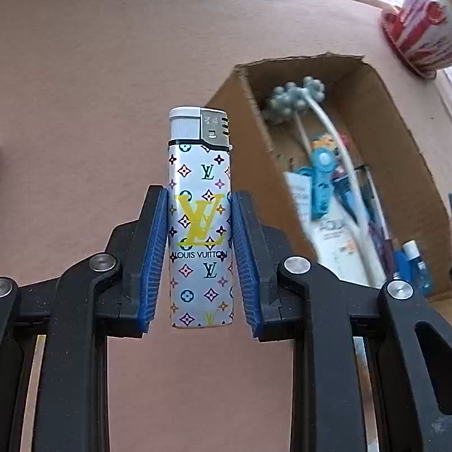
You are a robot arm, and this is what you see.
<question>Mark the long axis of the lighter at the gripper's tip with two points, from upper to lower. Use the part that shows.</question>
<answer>column 199, row 106 and column 202, row 328</answer>
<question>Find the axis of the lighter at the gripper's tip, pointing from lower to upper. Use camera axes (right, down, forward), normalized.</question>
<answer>[-0.03, -1.00, 0.05]</answer>
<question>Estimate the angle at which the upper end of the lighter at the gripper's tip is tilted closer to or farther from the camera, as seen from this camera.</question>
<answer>5° farther from the camera.</answer>
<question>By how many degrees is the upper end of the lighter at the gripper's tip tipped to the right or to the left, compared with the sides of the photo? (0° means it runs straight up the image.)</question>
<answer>1° to the left.</answer>
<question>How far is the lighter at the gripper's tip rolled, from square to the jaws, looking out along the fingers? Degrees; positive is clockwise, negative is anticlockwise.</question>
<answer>-1</answer>
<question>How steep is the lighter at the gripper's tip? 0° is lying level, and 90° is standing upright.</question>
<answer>9°.</answer>
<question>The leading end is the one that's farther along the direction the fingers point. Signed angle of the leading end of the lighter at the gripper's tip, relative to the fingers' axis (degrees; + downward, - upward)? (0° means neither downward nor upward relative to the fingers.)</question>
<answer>-52</answer>
